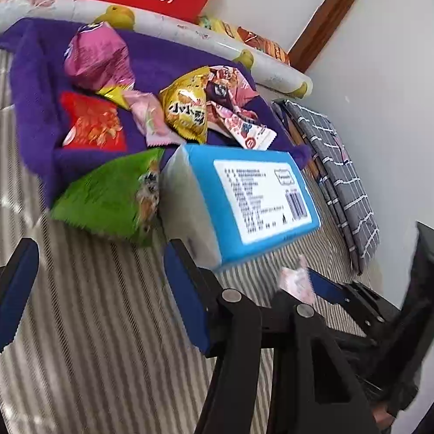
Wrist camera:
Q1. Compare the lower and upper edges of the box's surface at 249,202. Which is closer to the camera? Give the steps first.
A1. Normal (right, down, forward): [0.62, -0.38, -0.69]
Result: The lower edge

